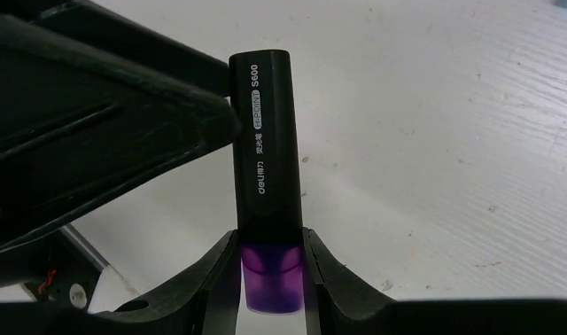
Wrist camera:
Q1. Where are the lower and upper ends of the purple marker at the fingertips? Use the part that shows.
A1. <274, 314> and <259, 51>

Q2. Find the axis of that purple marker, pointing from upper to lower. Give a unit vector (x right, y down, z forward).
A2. (0.05, 1.00, 0.03)

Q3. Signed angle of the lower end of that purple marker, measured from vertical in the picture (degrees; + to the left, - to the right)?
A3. -3

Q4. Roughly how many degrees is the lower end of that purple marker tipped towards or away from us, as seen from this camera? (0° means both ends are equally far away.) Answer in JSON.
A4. {"direction": "away", "degrees": 5}

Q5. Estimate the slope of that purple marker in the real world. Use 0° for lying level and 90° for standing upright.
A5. 5 deg

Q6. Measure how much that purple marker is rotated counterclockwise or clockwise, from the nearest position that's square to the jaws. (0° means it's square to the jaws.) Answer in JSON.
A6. {"direction": "CCW", "degrees": 3}

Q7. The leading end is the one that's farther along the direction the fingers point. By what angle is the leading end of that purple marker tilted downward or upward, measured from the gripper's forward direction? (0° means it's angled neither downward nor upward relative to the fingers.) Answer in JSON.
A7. {"direction": "up", "degrees": 46}

